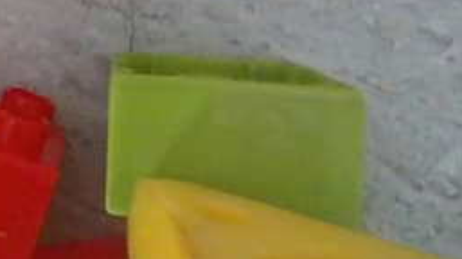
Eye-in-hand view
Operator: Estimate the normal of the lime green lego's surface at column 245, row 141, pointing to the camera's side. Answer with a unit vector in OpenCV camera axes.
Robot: (0.15, 0.18, -0.97)
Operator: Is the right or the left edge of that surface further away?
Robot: The right edge.
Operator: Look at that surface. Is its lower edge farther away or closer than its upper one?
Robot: Farther away.
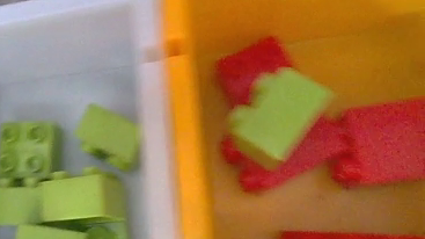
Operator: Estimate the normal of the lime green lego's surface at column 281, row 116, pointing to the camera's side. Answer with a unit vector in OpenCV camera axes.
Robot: (0.00, -0.23, -0.97)
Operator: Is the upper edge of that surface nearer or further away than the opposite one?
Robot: Further away.
